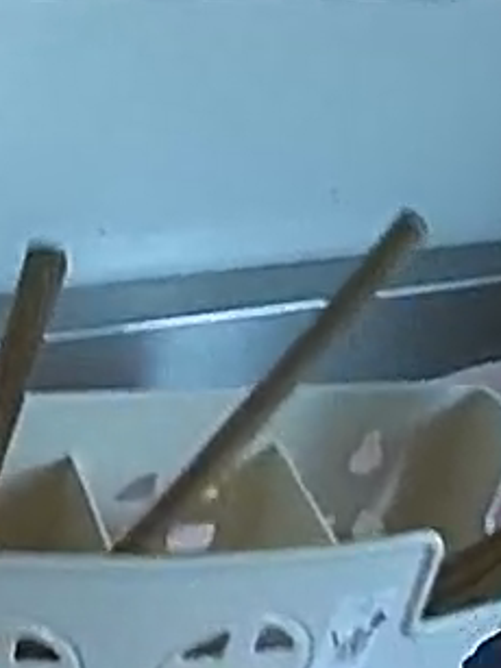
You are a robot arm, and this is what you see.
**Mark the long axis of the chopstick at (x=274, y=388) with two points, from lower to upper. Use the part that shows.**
(x=125, y=557) and (x=418, y=215)

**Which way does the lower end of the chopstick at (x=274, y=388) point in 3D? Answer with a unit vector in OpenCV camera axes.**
(-0.61, 0.73, 0.32)

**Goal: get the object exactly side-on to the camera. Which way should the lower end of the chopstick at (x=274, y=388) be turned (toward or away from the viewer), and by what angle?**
Turn it toward the viewer by 20 degrees

